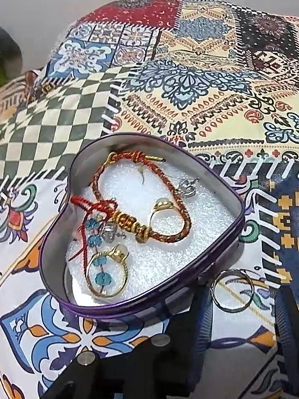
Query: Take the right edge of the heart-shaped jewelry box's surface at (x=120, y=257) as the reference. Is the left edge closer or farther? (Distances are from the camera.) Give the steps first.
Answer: Normal (right, down, forward): (-0.20, -0.61, -0.77)
Result: Farther.
